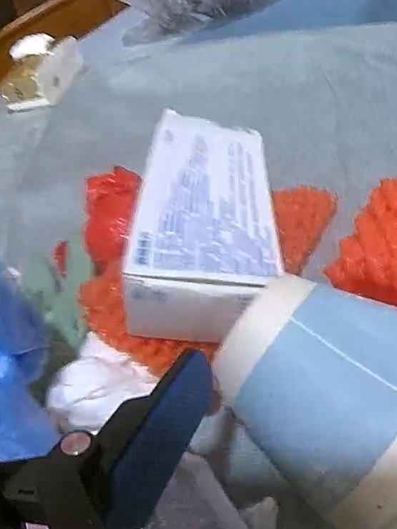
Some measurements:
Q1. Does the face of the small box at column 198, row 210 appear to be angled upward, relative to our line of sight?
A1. yes

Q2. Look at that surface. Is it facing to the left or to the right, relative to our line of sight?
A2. to the right

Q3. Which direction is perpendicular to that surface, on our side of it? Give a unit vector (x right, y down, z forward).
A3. x=0.12, y=-0.71, z=-0.69

